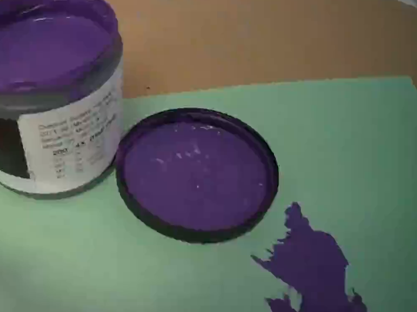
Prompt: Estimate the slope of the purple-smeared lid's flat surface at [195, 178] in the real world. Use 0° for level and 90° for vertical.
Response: 2 degrees

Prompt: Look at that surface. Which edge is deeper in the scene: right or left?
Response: the right edge

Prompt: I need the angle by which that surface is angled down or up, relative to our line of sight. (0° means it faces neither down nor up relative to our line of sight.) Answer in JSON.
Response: {"direction": "up", "degrees": 36}

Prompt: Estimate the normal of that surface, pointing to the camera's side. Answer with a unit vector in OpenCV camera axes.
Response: x=0.15, y=-0.63, z=-0.77

